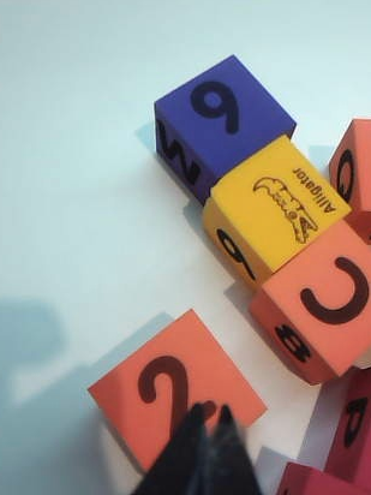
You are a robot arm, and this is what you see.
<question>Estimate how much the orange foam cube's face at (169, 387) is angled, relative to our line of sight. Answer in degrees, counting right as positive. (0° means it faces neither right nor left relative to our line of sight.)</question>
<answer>-1</answer>
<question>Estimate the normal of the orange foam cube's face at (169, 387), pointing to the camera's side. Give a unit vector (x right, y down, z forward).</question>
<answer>(0.01, -0.32, -0.95)</answer>
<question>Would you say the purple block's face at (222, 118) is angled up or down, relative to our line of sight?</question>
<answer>up</answer>
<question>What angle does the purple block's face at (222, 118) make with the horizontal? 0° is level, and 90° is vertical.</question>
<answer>0°</answer>
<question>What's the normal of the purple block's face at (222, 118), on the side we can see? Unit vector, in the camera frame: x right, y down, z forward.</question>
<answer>(0.01, -0.31, -0.95)</answer>
